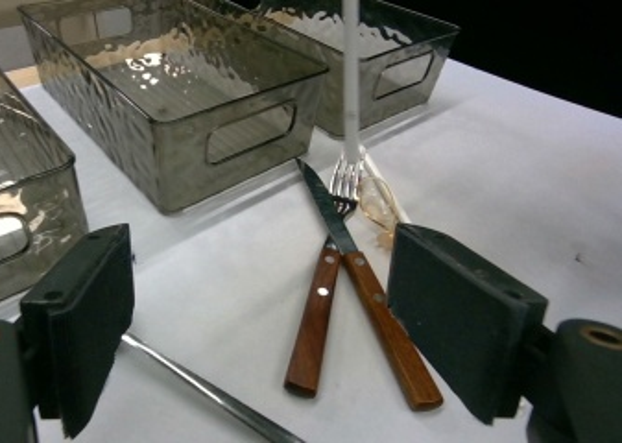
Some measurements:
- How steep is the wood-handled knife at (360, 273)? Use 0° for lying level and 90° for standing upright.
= 1 degree
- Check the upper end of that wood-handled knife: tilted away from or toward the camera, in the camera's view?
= away from the camera
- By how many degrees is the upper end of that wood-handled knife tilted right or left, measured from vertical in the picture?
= left by 27 degrees
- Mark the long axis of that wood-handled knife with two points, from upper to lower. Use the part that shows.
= (300, 157) and (429, 409)
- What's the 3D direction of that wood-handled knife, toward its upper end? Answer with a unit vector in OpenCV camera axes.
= x=-0.31, y=-0.68, z=0.67
